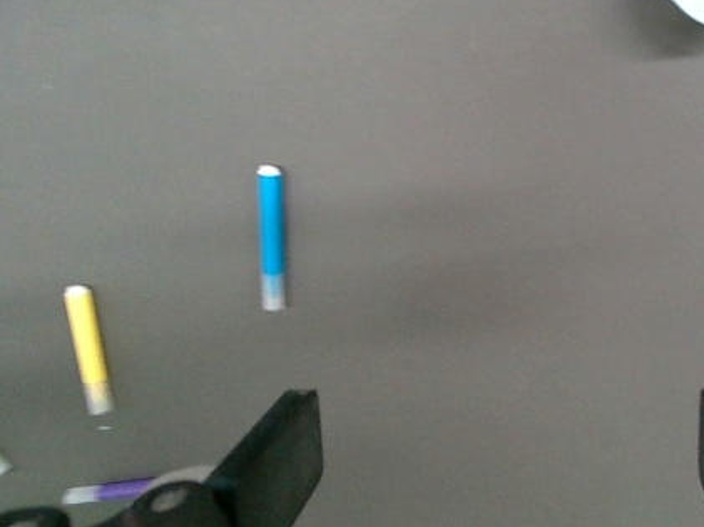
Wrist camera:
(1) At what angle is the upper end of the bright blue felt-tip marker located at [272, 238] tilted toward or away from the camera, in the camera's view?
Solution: 24 deg toward the camera
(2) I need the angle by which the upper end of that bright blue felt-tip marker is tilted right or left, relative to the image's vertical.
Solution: 1 deg left
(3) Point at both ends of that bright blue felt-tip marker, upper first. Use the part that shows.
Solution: [271, 166] and [274, 310]
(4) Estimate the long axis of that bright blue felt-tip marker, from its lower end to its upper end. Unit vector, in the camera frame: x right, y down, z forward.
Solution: [0.01, -0.90, -0.43]
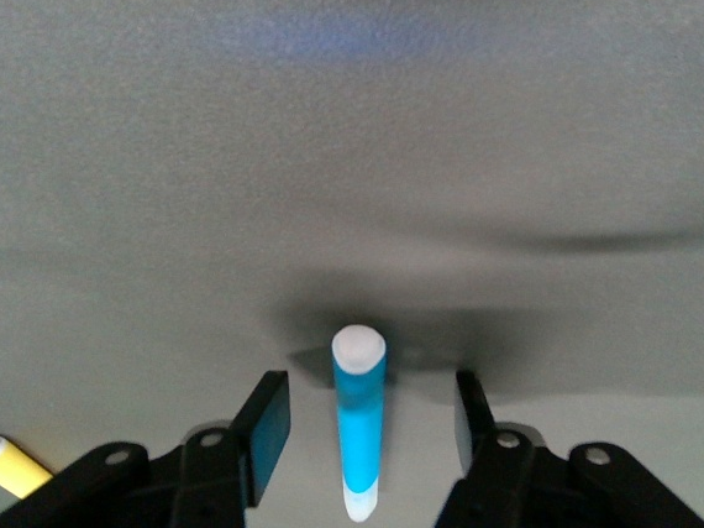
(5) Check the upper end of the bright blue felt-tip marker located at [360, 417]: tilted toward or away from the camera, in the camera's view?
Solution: toward the camera
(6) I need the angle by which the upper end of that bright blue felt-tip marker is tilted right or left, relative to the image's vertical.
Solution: 0 deg
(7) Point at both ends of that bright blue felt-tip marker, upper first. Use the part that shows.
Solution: [360, 325] and [360, 521]
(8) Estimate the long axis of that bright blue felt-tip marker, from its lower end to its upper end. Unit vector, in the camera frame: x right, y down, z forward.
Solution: [-0.01, -0.72, -0.69]
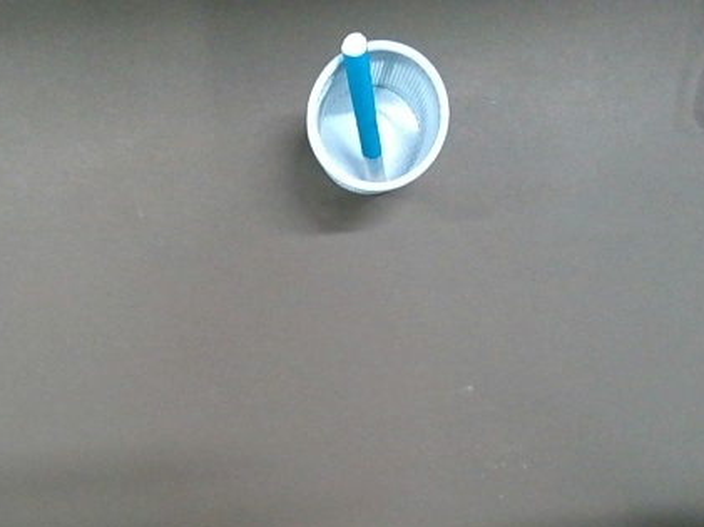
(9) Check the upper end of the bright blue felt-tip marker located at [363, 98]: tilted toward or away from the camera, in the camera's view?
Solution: toward the camera
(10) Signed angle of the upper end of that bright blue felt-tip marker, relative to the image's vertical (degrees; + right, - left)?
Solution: -10
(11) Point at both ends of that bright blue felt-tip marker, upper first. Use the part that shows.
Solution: [352, 33] and [373, 159]
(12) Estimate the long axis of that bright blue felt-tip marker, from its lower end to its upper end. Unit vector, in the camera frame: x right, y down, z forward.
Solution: [-0.14, -0.50, -0.85]
